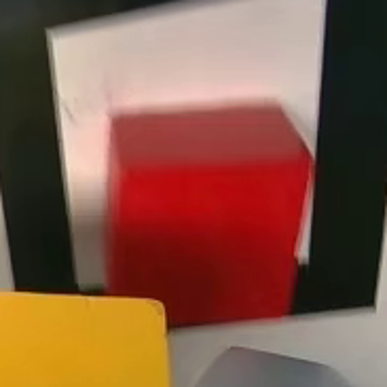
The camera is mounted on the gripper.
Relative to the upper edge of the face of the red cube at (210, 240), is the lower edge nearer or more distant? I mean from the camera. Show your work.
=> Normal (right, down, forward): x=0.12, y=0.43, z=-0.90
Result: More distant
